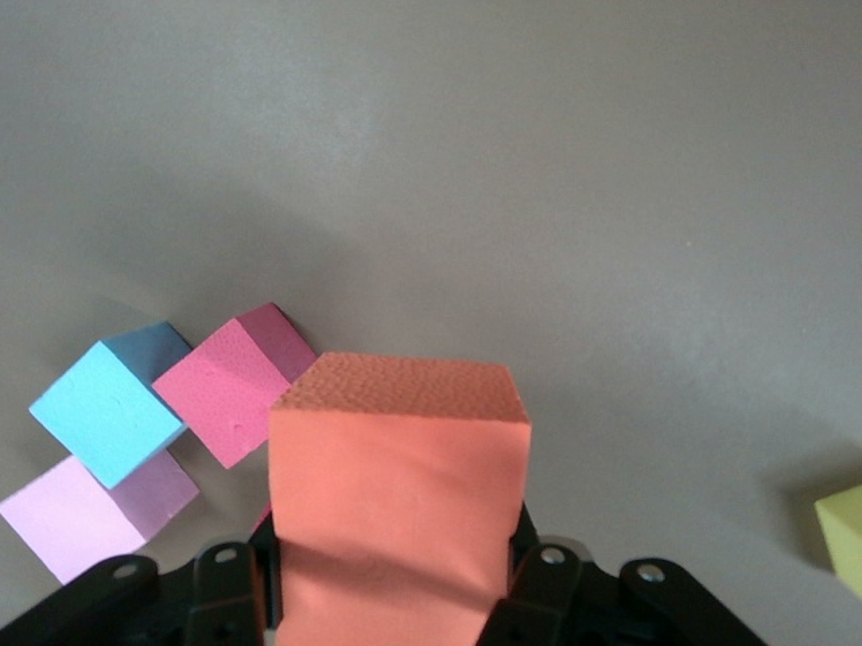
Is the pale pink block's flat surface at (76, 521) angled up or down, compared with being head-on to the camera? Down.
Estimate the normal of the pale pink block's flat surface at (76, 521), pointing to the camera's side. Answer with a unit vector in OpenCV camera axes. (-0.05, 0.17, -0.98)
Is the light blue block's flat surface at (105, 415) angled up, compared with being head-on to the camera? No.
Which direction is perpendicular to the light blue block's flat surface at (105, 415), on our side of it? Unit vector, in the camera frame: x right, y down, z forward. (-0.02, 0.19, -0.98)
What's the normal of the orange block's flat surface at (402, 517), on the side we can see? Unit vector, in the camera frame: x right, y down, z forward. (0.01, 0.22, -0.97)
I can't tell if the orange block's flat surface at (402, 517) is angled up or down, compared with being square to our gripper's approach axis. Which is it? Down.
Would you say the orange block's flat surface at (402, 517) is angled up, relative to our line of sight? No.
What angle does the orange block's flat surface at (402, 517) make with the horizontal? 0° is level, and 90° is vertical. 3°.
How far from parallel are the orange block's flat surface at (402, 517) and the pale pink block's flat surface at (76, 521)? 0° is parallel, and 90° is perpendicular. 5°.
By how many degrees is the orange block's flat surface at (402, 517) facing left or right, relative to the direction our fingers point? Right by 1°.
